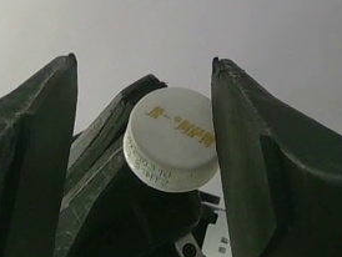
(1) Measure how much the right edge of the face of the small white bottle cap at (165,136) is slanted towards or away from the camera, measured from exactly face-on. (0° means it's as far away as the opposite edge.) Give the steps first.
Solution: Normal (right, down, forward): x=0.01, y=-0.49, z=-0.87
Result: 0°
